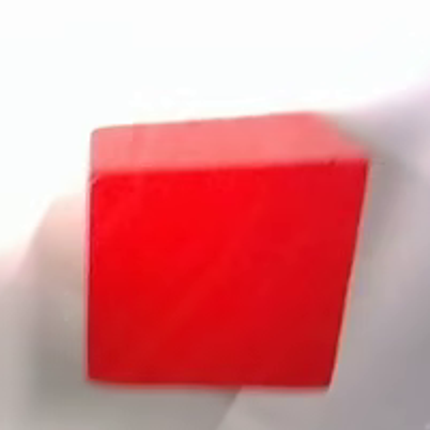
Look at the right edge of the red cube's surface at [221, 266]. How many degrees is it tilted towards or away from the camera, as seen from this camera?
away from the camera by 7°
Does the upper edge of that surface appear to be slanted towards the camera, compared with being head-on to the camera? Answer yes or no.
yes
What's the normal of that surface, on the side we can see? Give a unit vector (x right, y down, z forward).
x=0.11, y=0.28, z=-0.95
